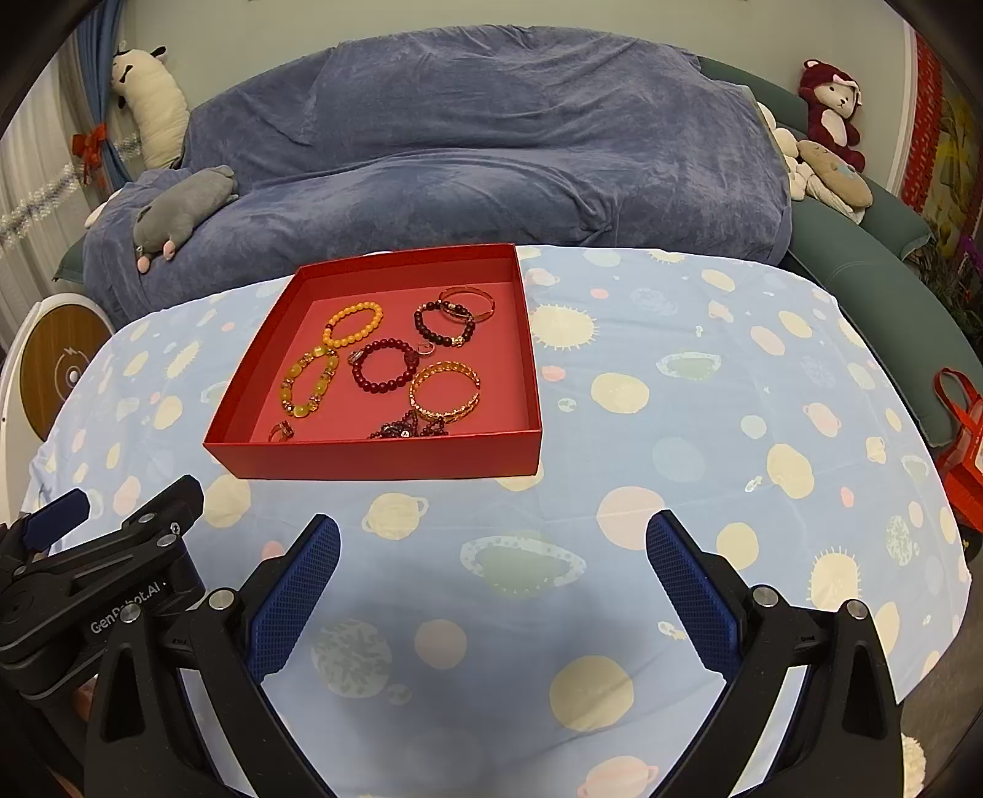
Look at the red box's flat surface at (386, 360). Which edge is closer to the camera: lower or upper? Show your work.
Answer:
Normal (right, down, forward): (-0.04, -0.65, -0.76)
Result: lower
